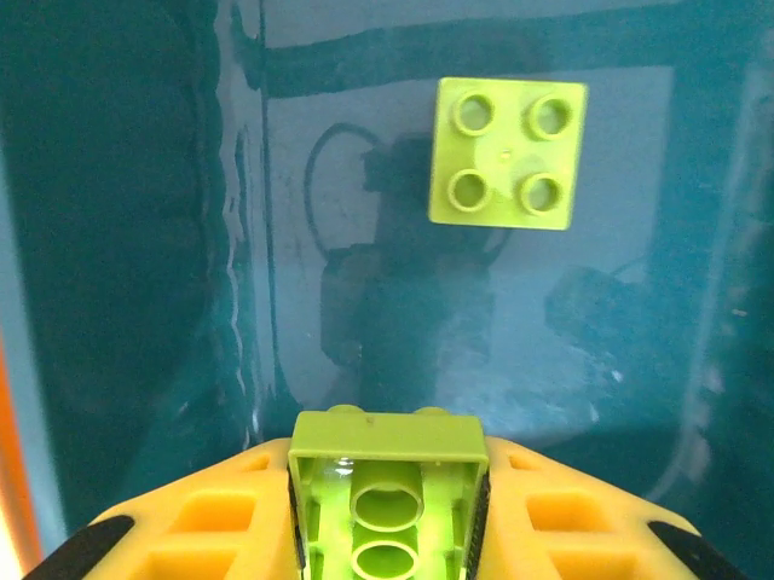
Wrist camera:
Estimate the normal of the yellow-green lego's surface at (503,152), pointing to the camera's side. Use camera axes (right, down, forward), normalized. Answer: x=-0.04, y=0.28, z=-0.96
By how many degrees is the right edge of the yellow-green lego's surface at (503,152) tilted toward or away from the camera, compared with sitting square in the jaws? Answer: Toward by 2 deg
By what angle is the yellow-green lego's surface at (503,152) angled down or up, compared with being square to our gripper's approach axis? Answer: Up by 9 deg
